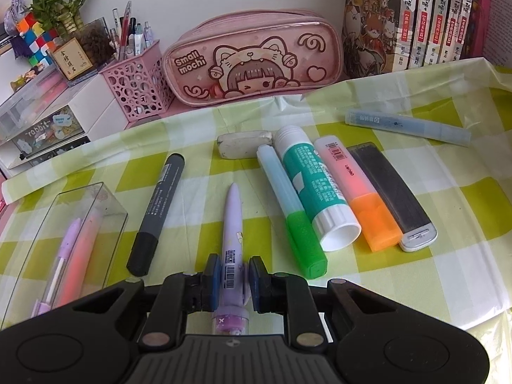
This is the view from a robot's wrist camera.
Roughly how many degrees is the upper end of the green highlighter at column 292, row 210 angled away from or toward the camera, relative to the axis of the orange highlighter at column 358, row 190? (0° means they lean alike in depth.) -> 0 degrees
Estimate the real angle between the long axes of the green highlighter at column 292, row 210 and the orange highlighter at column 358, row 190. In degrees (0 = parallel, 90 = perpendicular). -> 1 degree
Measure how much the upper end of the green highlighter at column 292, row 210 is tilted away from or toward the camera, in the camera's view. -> away by 40 degrees
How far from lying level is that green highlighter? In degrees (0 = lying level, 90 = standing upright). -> 0 degrees
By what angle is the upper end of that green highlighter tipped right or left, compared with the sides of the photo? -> left by 23 degrees
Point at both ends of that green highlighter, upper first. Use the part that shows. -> column 263, row 145 and column 318, row 277
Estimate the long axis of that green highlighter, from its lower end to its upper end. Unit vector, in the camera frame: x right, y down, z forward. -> [-0.23, -0.69, 0.68]
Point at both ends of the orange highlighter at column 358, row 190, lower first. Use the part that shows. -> column 391, row 247 and column 322, row 136
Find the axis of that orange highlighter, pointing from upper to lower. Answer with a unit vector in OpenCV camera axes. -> [0.21, 0.70, -0.68]
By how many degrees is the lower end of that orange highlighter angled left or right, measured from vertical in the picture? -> right by 31 degrees
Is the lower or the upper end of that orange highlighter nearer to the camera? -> lower
